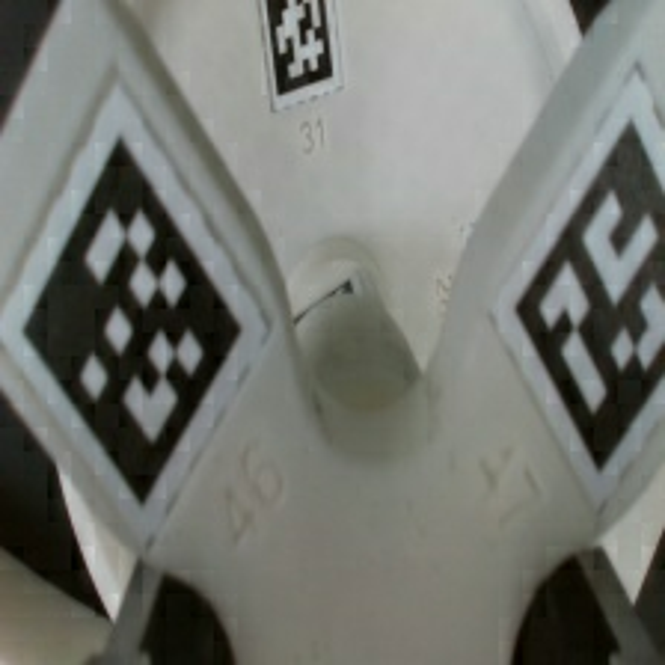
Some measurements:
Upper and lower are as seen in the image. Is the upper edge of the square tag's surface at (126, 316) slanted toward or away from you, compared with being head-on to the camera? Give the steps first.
Normal (right, down, forward): (0.10, 0.37, -0.92)
Result: toward me
